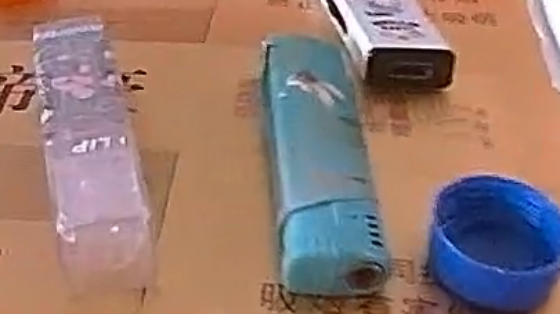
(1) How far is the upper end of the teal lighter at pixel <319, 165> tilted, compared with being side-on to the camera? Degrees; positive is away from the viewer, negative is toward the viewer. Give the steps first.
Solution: Ends: upper <296, 33>; lower <336, 298>
Axis, lower to upper (right, down, forward): [-0.06, -0.65, 0.76]
Result: 50
